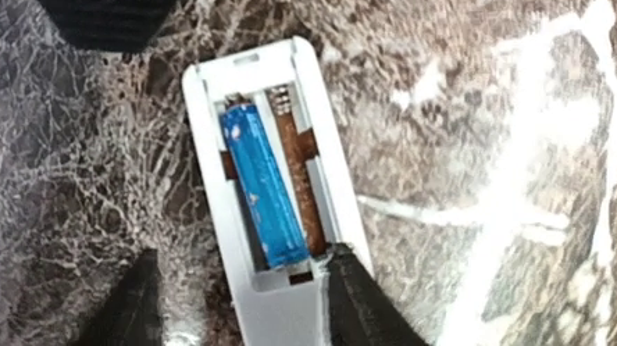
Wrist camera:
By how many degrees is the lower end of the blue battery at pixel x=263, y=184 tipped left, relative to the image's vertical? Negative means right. -19
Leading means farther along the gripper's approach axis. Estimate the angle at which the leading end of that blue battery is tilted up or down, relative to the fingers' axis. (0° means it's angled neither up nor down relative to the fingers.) Up by 41 degrees.
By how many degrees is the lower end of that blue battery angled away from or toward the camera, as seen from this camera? Toward the camera by 4 degrees.
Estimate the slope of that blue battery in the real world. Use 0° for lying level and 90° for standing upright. 4 degrees.
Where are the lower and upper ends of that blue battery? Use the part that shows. x=291, y=264 and x=235, y=104
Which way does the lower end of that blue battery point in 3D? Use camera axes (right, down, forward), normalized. [0.35, 0.93, -0.06]
